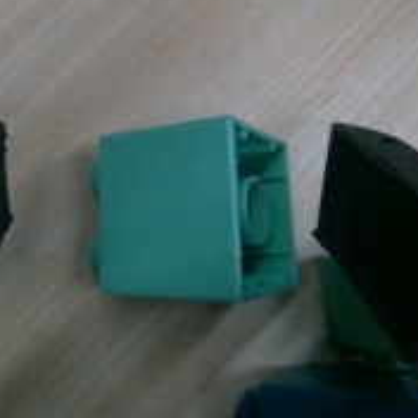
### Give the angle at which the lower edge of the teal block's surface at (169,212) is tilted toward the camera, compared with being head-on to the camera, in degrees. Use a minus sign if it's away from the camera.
-4

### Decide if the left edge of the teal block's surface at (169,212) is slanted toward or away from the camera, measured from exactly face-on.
away from the camera

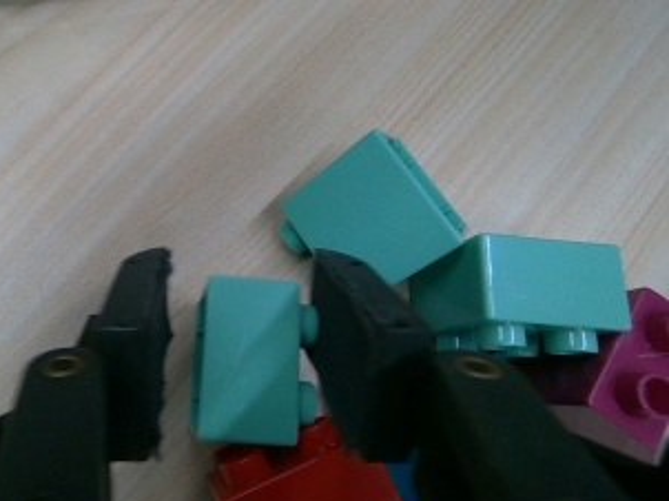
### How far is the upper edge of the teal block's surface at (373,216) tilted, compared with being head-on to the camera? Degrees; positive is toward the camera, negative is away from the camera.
5

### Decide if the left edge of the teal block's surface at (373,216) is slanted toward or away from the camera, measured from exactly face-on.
away from the camera

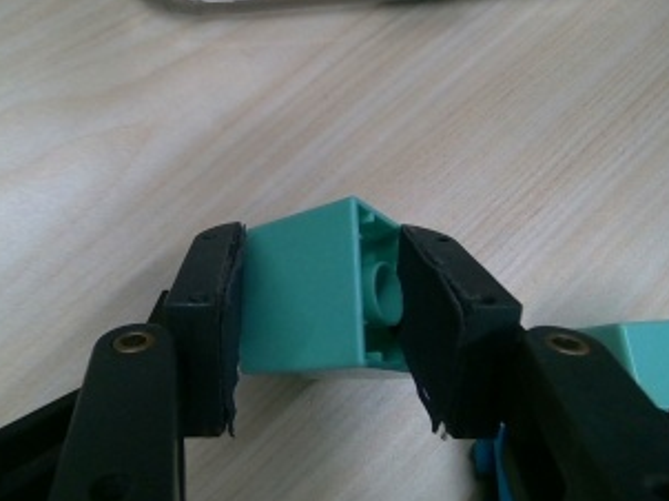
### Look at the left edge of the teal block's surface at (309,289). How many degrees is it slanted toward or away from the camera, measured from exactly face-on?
away from the camera by 34°

